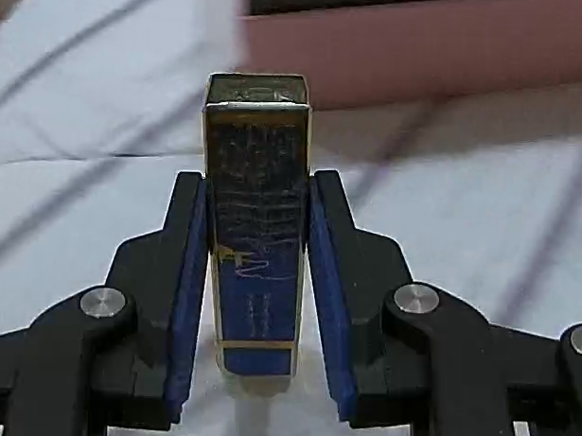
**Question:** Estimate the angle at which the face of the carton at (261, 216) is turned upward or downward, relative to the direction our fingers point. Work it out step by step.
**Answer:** Normal (right, down, forward): (0.06, 0.59, -0.80)
Fingers: (-0.07, -0.54, 0.84)
Result: 3° downward.

